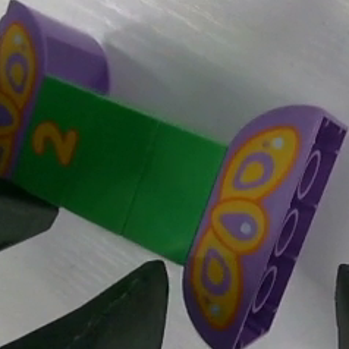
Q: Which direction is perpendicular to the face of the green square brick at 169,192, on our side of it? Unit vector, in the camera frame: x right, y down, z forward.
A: (-0.44, -0.02, -0.90)
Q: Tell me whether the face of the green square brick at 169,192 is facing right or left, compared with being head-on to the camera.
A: Left
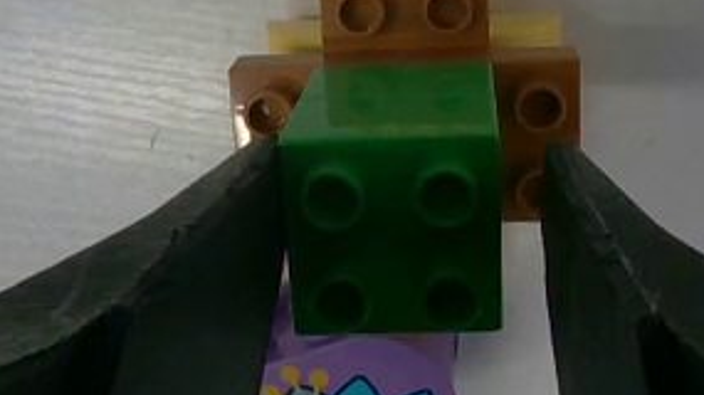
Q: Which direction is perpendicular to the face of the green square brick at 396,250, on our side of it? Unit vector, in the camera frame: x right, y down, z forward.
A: (-0.09, 0.37, -0.92)
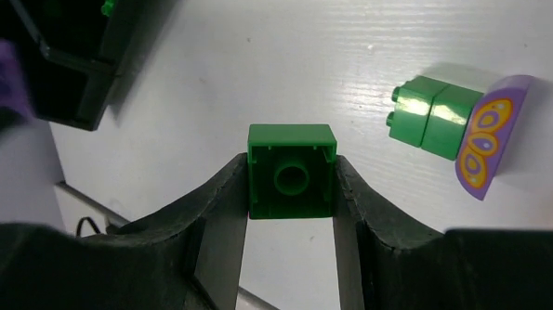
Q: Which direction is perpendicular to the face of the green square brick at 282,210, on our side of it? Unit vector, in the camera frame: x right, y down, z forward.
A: (0.02, 0.22, -0.98)
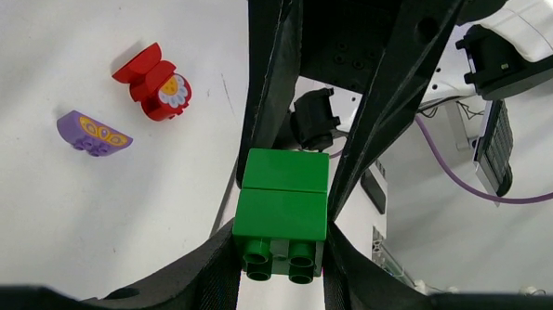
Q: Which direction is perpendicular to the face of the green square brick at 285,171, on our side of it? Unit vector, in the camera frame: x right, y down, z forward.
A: (-0.03, -0.64, -0.77)
